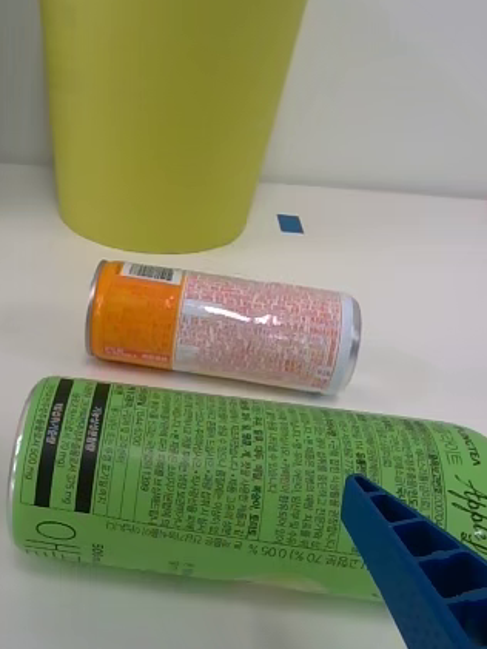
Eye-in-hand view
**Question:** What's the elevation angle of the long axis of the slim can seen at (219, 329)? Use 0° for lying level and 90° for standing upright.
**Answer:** 1 degree.

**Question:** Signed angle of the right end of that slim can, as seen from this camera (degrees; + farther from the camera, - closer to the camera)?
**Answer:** 1

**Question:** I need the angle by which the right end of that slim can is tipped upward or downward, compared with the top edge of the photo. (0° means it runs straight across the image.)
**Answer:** 8 degrees down.

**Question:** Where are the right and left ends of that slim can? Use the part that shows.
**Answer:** (358, 347) and (87, 311)

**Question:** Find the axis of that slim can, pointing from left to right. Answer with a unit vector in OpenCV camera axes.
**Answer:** x=0.99, y=0.13, z=0.06

